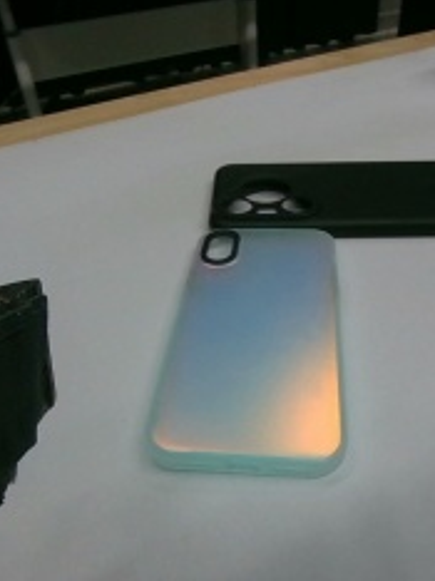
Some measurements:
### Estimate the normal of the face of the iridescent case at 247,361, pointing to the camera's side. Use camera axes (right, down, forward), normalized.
[-0.07, -0.75, -0.66]

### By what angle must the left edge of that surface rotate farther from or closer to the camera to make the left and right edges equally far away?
Turn it closer to the camera by 2 deg

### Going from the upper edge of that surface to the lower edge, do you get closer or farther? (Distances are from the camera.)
Closer

